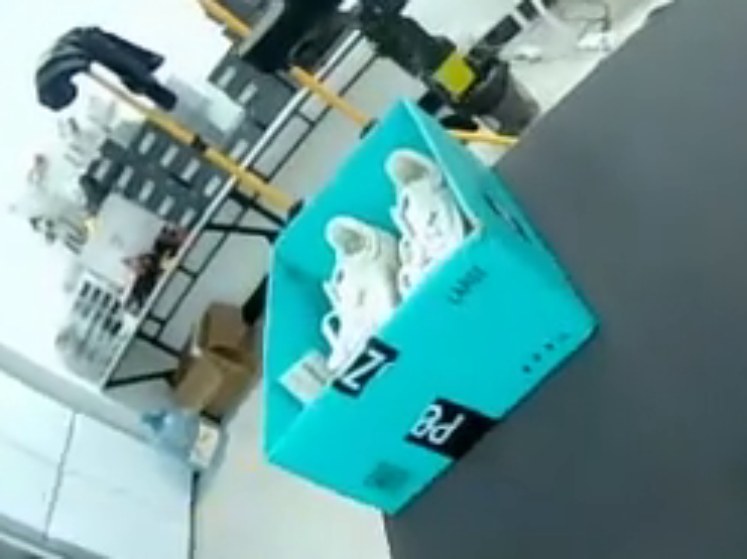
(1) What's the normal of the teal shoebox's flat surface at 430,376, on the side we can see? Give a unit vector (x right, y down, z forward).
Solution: [0.14, 0.50, -0.85]
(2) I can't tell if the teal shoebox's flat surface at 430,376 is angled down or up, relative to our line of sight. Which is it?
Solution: down
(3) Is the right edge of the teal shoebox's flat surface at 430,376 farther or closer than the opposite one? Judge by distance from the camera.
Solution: farther
